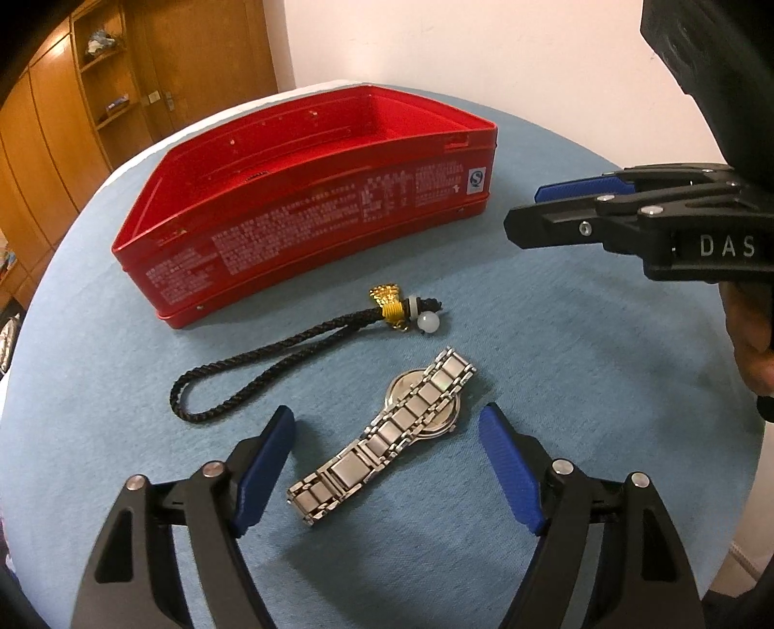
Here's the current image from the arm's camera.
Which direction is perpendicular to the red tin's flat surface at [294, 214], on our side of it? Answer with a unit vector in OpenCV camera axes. x=0.43, y=0.67, z=-0.60
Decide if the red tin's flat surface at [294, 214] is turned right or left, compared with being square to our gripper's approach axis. Right.
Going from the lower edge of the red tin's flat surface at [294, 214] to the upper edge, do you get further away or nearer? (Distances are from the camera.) Nearer.
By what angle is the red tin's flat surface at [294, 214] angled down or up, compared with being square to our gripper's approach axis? Down by 35°.
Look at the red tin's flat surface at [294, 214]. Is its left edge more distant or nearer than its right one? Nearer.
